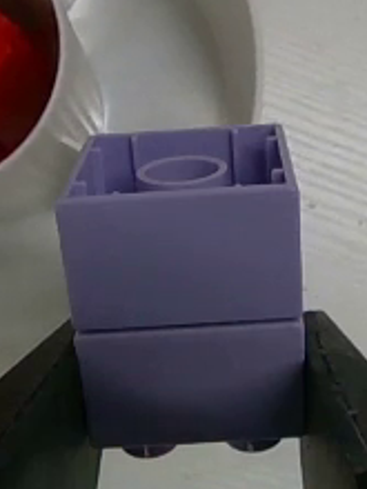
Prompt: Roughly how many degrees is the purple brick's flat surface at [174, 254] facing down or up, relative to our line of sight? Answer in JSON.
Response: {"direction": "down", "degrees": 23}

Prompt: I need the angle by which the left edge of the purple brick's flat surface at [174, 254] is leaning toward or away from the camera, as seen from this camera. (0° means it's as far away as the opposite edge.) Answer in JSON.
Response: {"direction": "away", "degrees": 4}

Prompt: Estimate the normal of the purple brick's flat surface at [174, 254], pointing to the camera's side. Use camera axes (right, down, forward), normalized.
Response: x=-0.05, y=0.38, z=-0.92

